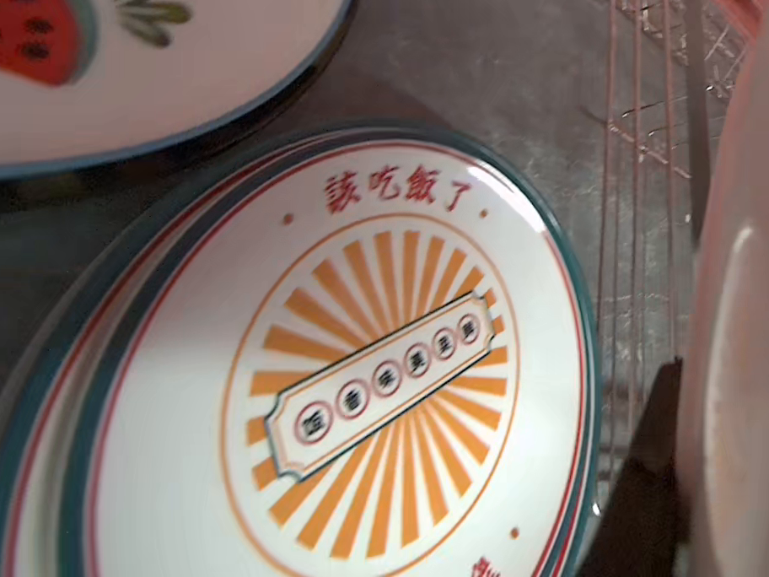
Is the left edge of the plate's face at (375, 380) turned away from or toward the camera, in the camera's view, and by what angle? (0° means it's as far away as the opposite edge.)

Toward by 34°

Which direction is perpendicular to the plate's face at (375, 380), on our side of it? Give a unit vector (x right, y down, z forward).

[0.56, -0.14, -0.82]

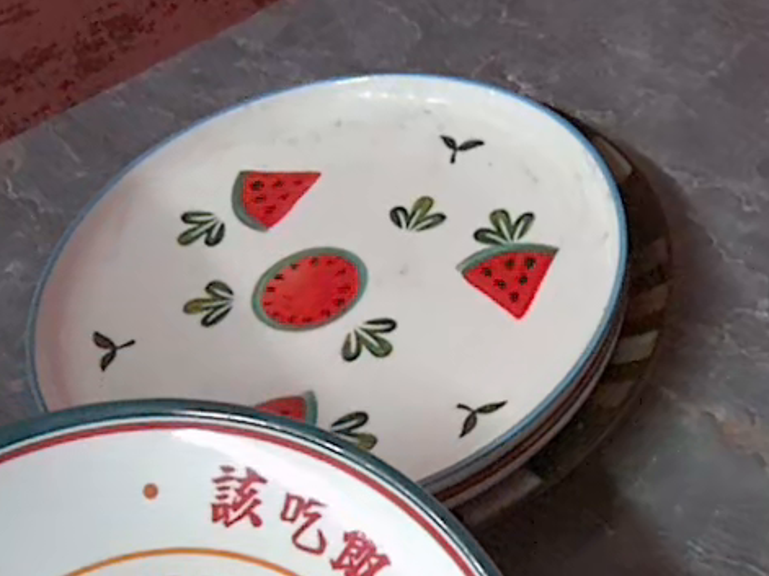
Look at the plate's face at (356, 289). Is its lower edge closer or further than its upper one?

Closer

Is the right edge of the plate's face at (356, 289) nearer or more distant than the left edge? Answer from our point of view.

Nearer

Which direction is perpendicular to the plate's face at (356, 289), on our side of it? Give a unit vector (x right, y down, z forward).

[-0.22, -0.72, -0.66]

